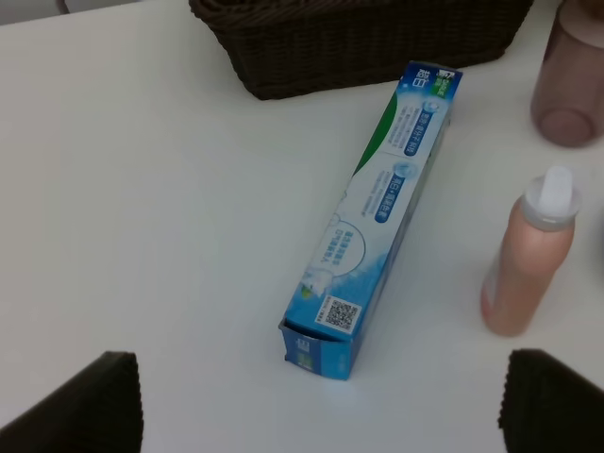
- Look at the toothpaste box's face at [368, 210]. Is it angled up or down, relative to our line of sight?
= up
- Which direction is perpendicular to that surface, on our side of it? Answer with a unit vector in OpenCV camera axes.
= x=-0.06, y=-0.59, z=-0.81
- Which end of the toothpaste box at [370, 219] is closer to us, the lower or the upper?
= the lower end
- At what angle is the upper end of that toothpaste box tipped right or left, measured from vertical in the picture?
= right by 24 degrees
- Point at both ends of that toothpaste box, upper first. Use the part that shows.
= [440, 65] and [304, 368]
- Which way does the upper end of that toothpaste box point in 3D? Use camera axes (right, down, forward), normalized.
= x=0.40, y=-0.75, z=0.52
